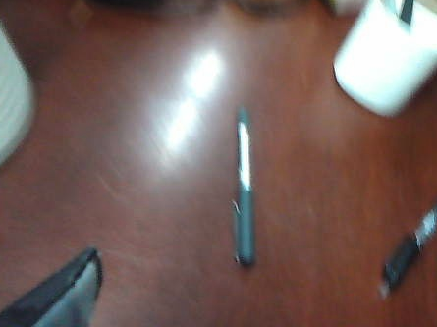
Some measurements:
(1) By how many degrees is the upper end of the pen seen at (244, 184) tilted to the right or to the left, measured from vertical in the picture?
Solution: 1° left
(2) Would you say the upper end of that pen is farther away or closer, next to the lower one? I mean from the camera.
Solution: farther away
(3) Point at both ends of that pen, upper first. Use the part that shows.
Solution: (243, 108) and (245, 265)
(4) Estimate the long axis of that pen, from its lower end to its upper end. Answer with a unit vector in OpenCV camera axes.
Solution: x=0.01, y=-0.83, z=0.55
